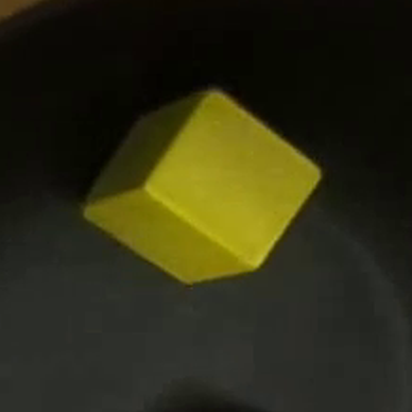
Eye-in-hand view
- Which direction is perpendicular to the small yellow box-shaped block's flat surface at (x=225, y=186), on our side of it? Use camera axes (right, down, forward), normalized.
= (0.34, 0.10, -0.94)
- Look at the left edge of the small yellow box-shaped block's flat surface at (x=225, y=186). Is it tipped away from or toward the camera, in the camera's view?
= Toward
